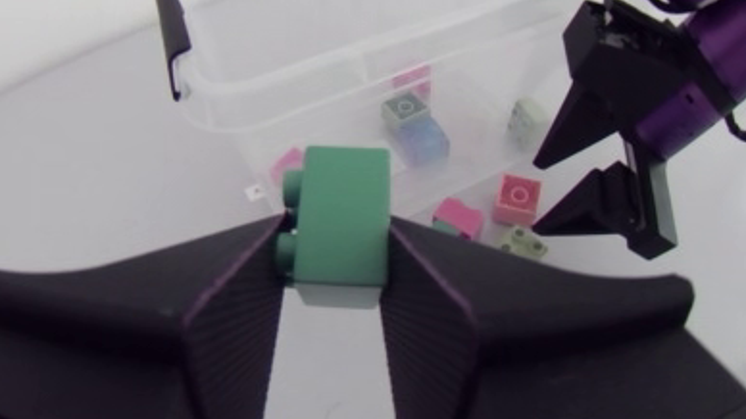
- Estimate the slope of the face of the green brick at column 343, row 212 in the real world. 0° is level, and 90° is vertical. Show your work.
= Normal (right, down, forward): x=0.12, y=-0.31, z=-0.94
Up: x=-0.04, y=-0.57, z=-0.82
Result: 19°
